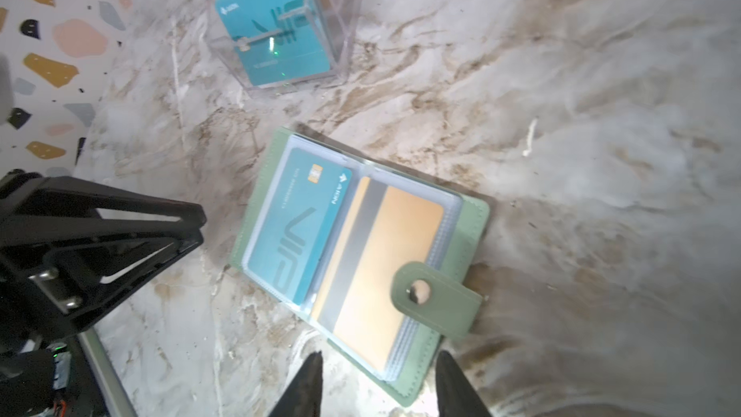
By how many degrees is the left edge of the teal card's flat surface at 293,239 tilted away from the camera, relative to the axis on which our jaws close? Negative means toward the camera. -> 23
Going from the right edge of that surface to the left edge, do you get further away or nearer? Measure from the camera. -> further away
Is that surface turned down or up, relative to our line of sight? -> up
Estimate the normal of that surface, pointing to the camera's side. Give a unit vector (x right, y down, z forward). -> [-0.42, -0.20, -0.89]
